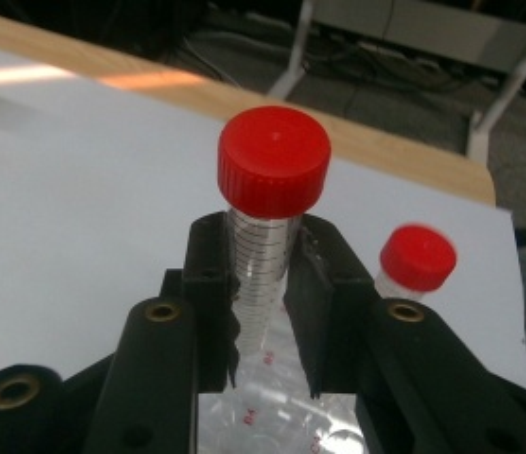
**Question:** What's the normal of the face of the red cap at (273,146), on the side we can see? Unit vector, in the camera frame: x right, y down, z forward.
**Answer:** [0.05, -0.49, -0.87]

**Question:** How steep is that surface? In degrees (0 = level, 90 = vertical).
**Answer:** 15 degrees

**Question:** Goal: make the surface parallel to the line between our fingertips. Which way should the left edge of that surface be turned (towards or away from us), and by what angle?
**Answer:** turn it towards us by 3 degrees

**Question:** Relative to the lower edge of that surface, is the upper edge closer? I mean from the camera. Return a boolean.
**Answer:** false

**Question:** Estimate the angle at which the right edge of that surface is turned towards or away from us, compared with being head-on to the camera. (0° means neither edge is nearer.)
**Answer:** away from us by 5 degrees

